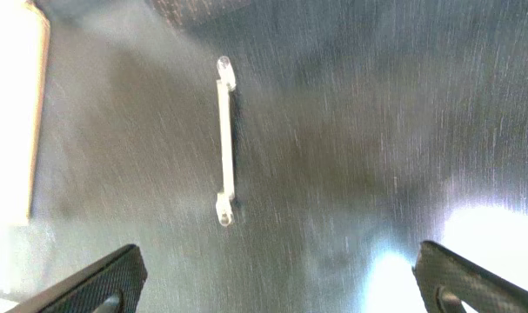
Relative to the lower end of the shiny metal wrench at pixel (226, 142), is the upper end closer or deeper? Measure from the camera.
deeper

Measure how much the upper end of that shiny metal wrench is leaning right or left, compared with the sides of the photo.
1 degree left

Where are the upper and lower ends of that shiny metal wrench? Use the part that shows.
(224, 56) and (228, 225)

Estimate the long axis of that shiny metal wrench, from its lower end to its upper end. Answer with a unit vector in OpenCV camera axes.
x=-0.05, y=-0.98, z=0.21

